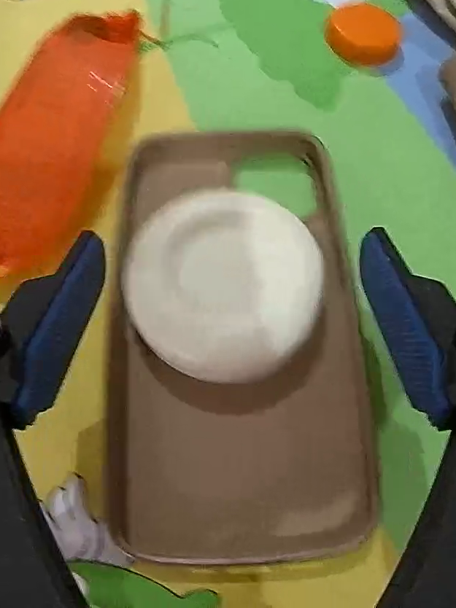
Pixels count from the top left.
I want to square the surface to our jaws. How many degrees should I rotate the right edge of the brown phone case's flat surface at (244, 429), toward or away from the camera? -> Turn it away from the camera by 2°.
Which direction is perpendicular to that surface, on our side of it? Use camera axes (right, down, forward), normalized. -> x=-0.02, y=-0.33, z=-0.94
